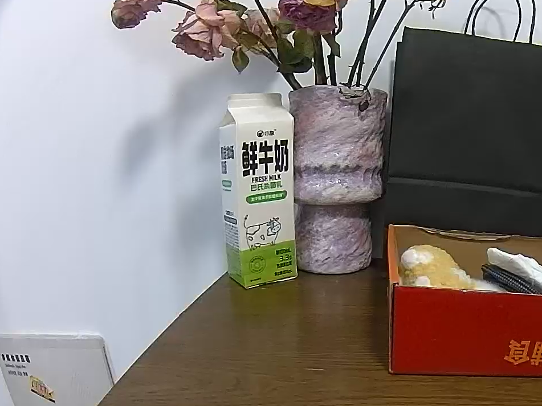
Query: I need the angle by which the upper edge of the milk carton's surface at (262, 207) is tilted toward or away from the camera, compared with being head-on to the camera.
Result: toward by 6 deg
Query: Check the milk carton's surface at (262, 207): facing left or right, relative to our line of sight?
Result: right
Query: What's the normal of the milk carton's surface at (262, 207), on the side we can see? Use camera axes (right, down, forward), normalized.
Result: x=0.37, y=0.09, z=-0.92
